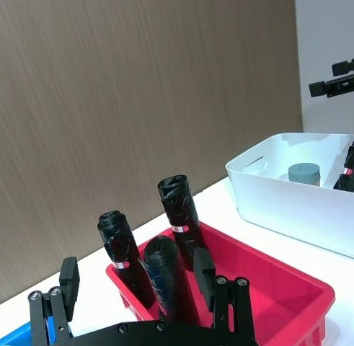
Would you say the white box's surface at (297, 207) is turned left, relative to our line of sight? yes
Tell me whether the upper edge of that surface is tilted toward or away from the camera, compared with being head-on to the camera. toward the camera
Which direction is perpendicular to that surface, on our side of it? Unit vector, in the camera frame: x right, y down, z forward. (-0.73, 0.50, -0.47)
